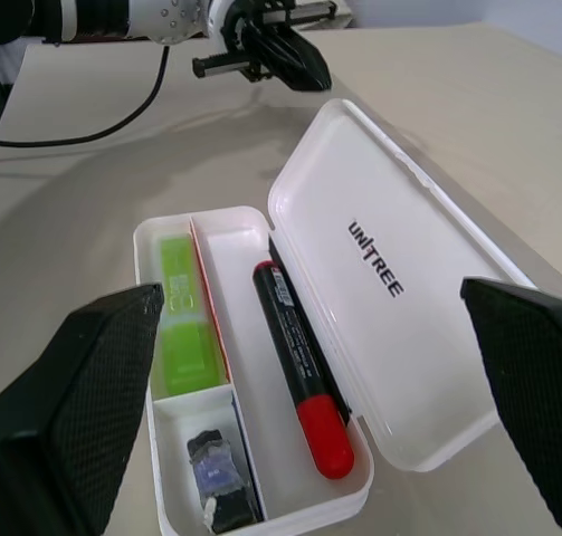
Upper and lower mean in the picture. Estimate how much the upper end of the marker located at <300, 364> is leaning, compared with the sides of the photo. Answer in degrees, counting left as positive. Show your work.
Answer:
Ends: upper <262, 262>; lower <342, 477>
Result: 21
